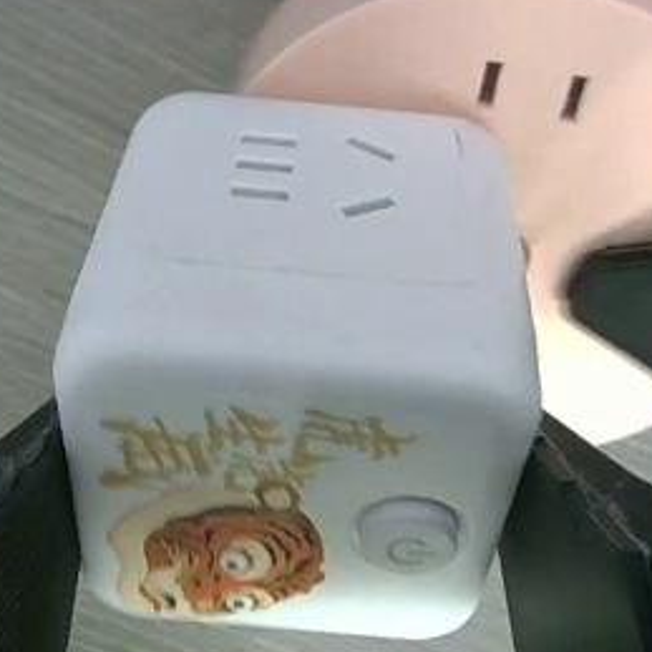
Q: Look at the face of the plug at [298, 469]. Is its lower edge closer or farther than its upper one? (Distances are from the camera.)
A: farther
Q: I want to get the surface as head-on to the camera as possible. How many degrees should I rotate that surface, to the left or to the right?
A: turn it 4° right
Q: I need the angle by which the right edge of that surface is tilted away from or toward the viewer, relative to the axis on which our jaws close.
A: 2° toward
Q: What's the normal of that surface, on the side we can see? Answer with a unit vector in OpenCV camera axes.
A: (-0.02, 0.57, -0.82)
